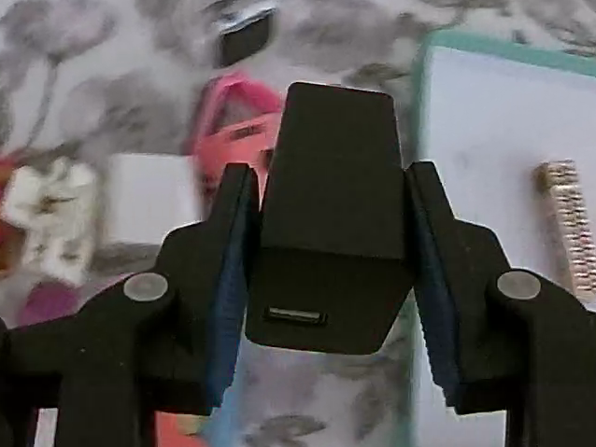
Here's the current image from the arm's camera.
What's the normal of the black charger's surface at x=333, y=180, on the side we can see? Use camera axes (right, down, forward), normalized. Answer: [0.06, -0.59, -0.81]
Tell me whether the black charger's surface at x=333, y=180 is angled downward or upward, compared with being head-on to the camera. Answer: up
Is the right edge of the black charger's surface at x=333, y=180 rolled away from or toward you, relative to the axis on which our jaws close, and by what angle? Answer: away by 4 degrees
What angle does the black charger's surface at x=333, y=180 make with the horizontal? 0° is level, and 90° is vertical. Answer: 22 degrees
